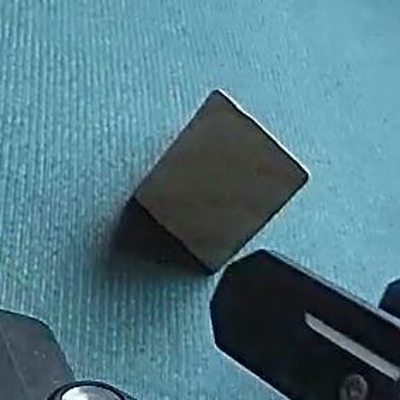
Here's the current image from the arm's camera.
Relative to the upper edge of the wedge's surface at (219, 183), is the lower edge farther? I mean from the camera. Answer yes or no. Yes.
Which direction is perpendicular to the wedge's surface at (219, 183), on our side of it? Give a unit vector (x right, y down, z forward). x=-0.41, y=0.48, z=-0.77
